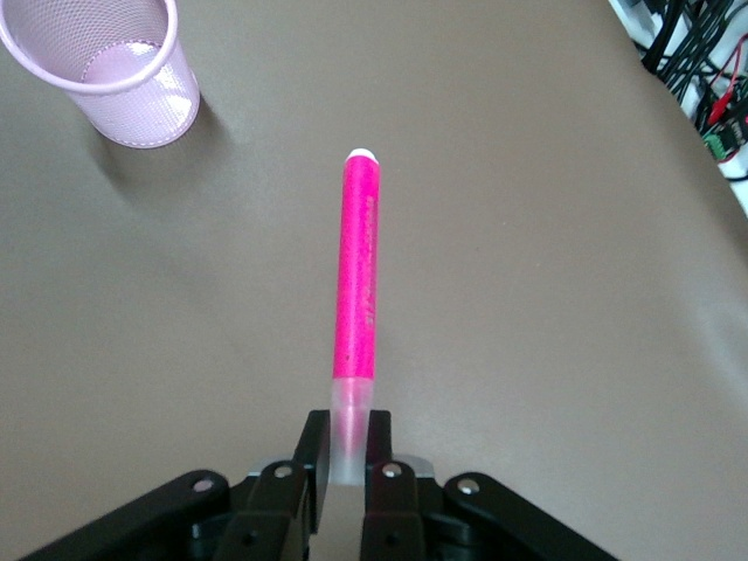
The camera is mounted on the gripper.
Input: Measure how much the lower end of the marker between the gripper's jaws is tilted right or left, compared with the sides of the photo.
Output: left by 2 degrees
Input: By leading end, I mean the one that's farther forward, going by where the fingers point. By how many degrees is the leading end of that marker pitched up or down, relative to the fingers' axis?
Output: up by 74 degrees
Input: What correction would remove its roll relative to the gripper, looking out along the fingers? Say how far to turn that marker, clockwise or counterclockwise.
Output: turn it counterclockwise by 3 degrees
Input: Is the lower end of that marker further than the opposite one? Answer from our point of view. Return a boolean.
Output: false
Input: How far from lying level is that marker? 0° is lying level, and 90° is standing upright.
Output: 8 degrees
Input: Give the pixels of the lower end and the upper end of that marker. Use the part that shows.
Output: column 349, row 484 and column 362, row 149
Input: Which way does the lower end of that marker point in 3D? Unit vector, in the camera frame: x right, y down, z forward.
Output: [-0.03, 0.98, -0.21]
